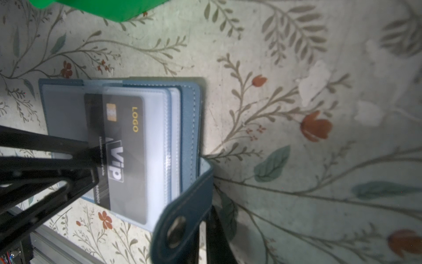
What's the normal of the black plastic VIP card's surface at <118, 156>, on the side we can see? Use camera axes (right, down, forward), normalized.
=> x=-0.31, y=0.18, z=-0.93
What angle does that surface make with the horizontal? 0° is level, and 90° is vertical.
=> 2°
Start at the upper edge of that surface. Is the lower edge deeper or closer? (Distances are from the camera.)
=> Deeper
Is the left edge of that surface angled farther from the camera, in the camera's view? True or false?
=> True
